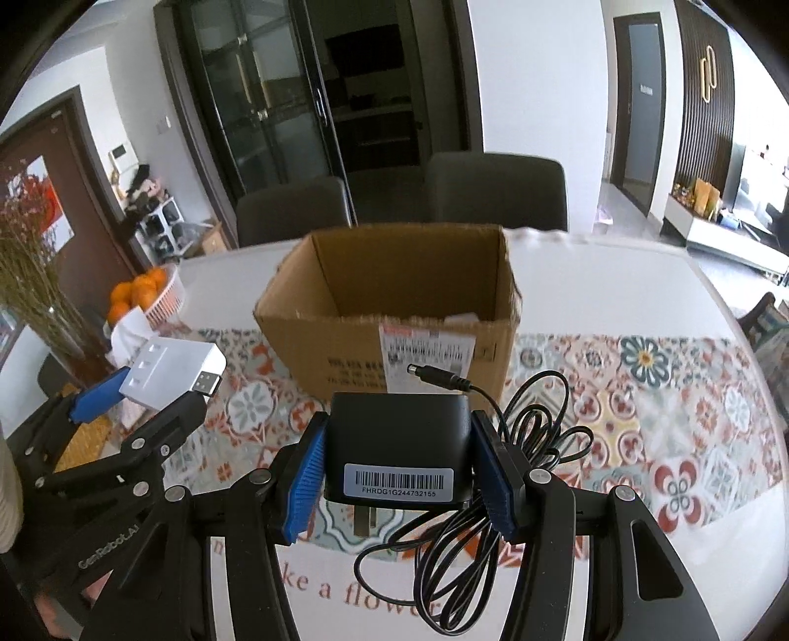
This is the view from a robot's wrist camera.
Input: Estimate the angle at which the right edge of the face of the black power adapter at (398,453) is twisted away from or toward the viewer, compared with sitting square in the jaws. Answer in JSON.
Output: {"direction": "toward", "degrees": 5}
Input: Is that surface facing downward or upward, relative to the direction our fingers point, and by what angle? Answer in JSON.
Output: {"direction": "up", "degrees": 36}
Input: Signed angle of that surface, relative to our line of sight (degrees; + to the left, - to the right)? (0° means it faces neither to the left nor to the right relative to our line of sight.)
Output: 5
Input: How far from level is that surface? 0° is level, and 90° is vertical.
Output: 21°
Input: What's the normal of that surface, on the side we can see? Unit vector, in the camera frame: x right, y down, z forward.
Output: [-0.10, -0.41, -0.91]
